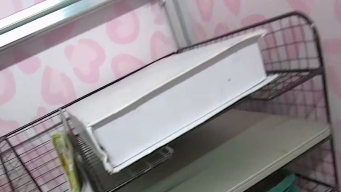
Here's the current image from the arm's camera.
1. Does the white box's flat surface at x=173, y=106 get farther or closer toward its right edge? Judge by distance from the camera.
Farther
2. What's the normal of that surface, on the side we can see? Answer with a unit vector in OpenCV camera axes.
[0.39, -0.03, -0.92]
